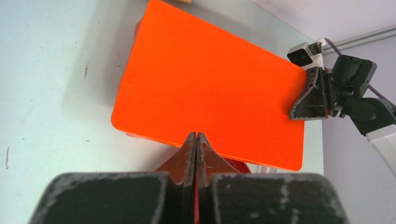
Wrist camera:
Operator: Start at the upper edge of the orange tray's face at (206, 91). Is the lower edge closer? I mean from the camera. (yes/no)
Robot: Yes
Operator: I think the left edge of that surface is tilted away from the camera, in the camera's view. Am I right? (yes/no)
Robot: No
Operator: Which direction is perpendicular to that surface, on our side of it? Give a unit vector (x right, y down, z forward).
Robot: (0.41, -0.11, -0.91)
